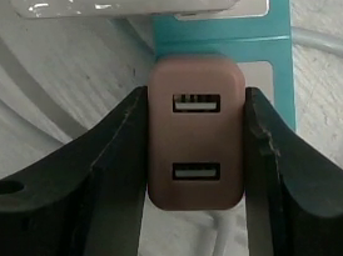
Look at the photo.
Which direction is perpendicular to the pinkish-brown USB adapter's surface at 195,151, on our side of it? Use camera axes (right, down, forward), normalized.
x=-0.09, y=0.26, z=-0.96
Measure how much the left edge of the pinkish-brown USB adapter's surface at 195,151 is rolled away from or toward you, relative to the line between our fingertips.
0°
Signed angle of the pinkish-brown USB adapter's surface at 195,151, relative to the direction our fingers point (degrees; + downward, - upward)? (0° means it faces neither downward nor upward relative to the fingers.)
-45
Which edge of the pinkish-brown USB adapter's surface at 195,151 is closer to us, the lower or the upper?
upper
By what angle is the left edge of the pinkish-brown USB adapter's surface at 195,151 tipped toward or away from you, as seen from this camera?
away by 3°
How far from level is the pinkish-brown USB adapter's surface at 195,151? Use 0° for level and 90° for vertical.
5°
